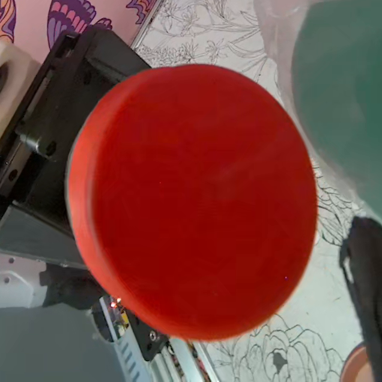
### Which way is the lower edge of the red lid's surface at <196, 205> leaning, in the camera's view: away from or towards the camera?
away from the camera

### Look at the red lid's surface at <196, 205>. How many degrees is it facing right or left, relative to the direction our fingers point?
right by 17 degrees

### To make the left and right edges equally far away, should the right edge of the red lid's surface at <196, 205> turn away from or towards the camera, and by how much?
turn it towards the camera by 20 degrees

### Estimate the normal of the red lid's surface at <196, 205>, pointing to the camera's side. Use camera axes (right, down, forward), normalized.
[0.32, 0.13, -0.94]

